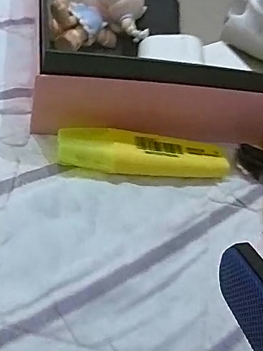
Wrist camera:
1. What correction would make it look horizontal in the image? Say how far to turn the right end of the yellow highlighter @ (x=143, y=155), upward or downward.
turn it up by 8°
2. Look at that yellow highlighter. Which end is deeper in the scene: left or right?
right
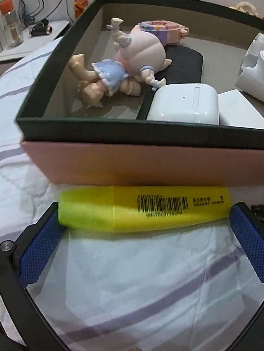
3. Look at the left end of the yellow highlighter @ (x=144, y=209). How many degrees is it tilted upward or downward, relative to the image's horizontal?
down by 2°
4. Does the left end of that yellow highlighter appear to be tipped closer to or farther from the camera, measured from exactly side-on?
closer
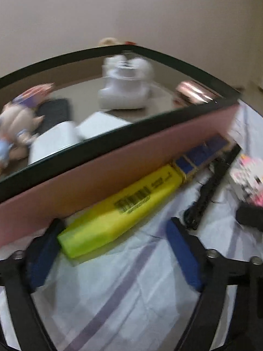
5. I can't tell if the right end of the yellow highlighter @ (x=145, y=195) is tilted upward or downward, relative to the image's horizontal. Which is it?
up
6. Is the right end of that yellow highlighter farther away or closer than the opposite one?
farther away
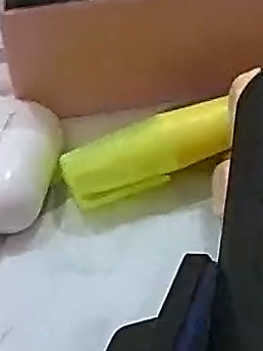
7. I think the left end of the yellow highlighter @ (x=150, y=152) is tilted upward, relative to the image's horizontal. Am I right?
no
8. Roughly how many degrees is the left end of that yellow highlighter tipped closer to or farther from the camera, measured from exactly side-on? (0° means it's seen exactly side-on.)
closer by 13°
